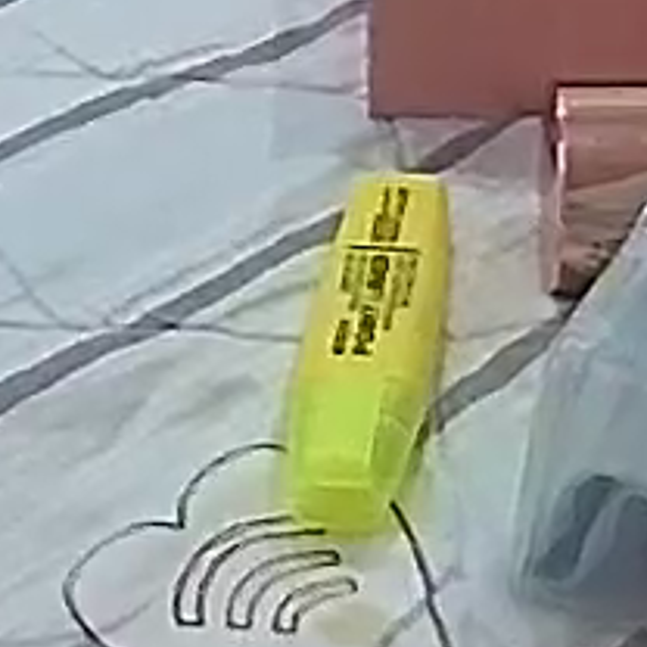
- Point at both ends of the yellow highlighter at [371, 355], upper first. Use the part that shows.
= [411, 173] and [330, 535]
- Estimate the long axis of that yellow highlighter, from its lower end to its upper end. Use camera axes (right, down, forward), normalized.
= (0.16, -0.63, 0.76)
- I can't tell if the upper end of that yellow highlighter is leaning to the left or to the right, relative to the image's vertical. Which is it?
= right
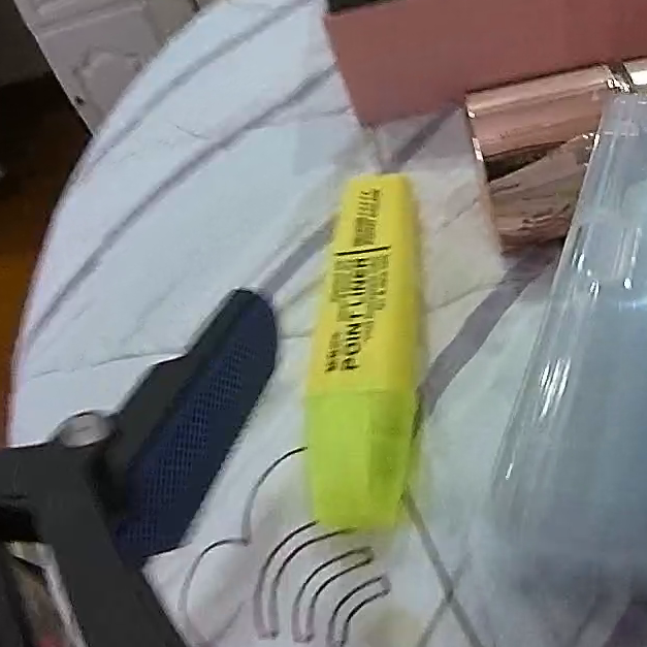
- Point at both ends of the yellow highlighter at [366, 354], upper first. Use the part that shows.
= [381, 171] and [360, 535]
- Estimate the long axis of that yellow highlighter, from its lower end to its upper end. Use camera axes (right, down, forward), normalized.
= (0.12, -0.84, 0.53)
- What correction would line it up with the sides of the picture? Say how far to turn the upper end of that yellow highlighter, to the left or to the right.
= turn it left by 3°
